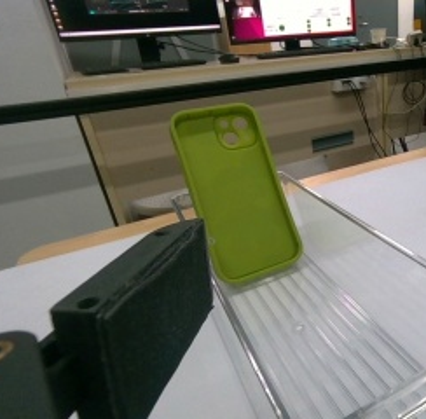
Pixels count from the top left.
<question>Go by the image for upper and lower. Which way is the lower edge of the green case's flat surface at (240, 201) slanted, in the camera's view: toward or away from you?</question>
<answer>toward</answer>
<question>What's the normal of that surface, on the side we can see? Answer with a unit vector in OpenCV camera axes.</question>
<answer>x=0.03, y=-0.21, z=-0.98</answer>
